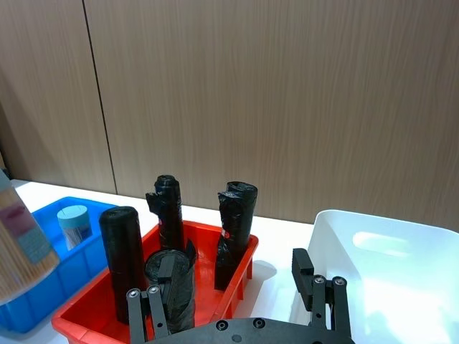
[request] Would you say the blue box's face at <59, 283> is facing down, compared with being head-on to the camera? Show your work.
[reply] Normal (right, down, forward): (0.93, 0.19, -0.32)
Result: yes
